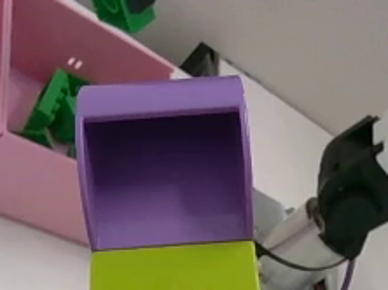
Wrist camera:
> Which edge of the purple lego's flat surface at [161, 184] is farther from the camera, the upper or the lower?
Upper.
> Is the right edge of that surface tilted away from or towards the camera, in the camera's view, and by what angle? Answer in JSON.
{"direction": "towards", "degrees": 5}
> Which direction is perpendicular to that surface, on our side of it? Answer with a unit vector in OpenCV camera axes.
(-0.04, -0.33, -0.94)
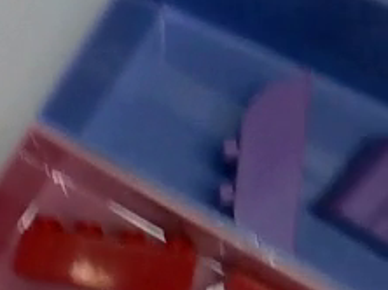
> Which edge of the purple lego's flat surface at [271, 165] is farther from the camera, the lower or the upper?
Upper.
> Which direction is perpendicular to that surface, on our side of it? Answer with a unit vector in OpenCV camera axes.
(0.06, -0.22, -0.97)
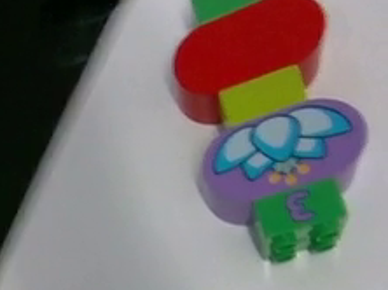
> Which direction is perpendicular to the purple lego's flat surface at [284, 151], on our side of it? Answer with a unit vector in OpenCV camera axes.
(-0.09, -0.43, -0.90)
